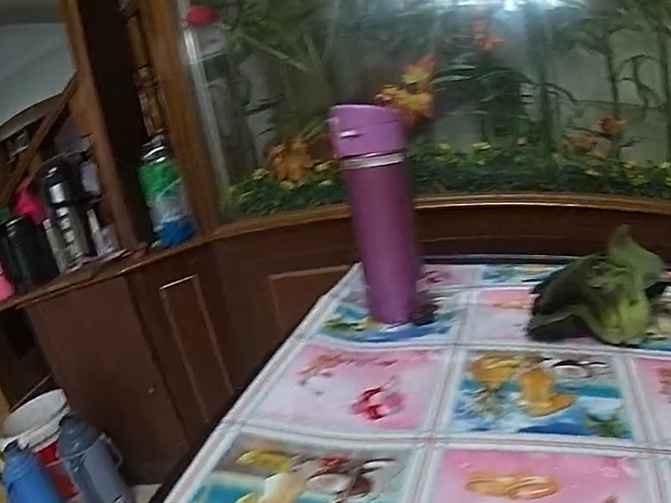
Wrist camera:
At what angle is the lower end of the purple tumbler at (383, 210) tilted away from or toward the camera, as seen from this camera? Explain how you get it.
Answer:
Ends: lower (399, 322); upper (365, 101)
Axis, upper to lower (right, down, forward): x=0.18, y=0.95, z=0.24
Result: 11° away
